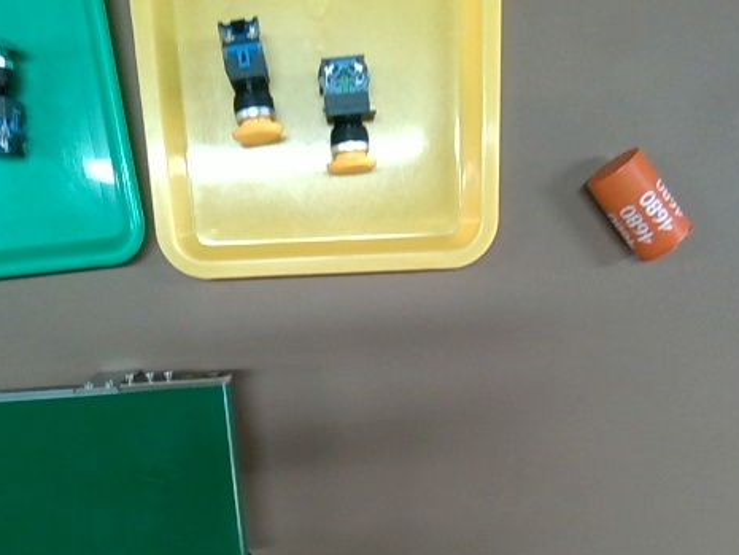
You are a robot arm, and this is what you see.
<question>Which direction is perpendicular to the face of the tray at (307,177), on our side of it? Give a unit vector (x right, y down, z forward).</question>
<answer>(0.08, 0.07, -0.99)</answer>
